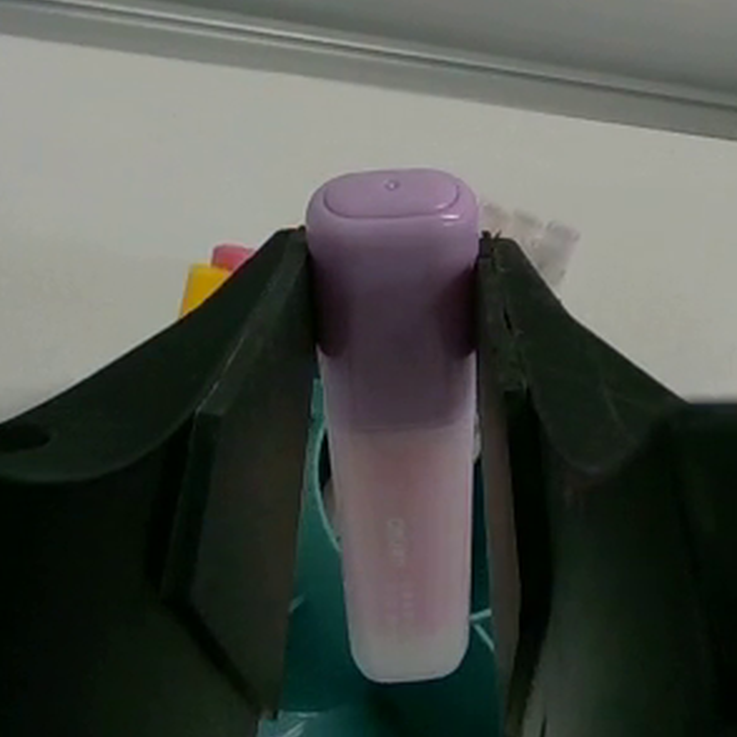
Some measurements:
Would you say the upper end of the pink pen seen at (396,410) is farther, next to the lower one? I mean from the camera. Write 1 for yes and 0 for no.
0
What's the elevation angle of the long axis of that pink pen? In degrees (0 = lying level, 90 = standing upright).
59 degrees.
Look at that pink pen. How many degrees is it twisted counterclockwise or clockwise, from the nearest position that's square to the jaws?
1 degree counterclockwise.
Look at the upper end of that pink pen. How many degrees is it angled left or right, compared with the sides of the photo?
3 degrees left.
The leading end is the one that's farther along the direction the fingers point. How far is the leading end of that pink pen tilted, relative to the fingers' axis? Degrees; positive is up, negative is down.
70
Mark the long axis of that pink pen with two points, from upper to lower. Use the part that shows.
(382,171) and (410,680)
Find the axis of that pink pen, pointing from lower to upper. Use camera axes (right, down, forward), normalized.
[-0.06, -0.73, -0.68]
